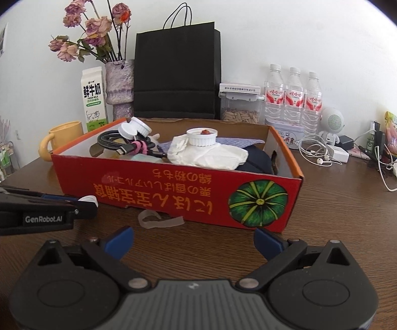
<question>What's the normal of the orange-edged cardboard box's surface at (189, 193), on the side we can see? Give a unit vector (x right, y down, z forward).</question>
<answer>x=-0.21, y=0.45, z=-0.87</answer>
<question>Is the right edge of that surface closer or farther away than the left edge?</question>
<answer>Closer</answer>
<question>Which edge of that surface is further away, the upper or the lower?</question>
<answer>The lower edge</answer>
